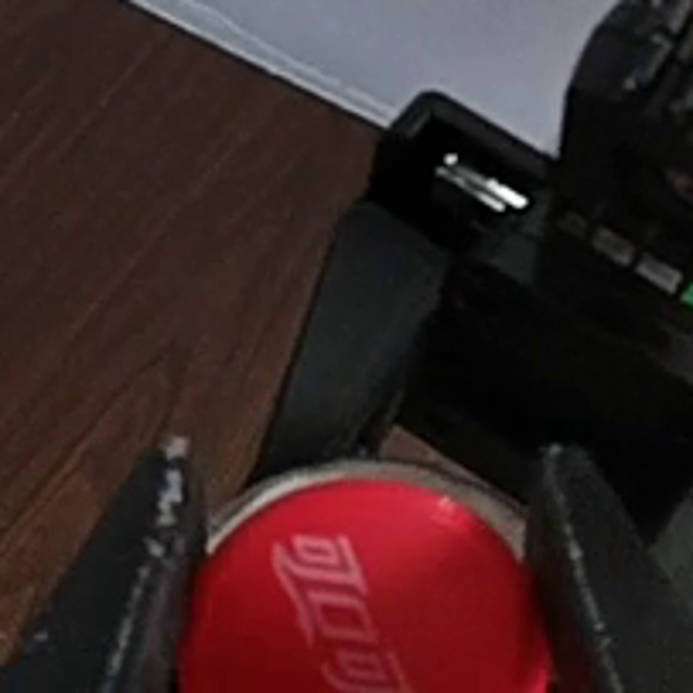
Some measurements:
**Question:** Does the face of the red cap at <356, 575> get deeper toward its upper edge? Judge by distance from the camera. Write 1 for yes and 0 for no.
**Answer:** 1

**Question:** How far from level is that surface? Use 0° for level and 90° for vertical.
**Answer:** 27°

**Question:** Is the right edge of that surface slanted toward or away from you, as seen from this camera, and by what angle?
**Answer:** Toward by 3°

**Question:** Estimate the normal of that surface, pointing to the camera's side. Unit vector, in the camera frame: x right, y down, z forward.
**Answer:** (-0.05, -0.36, -0.93)

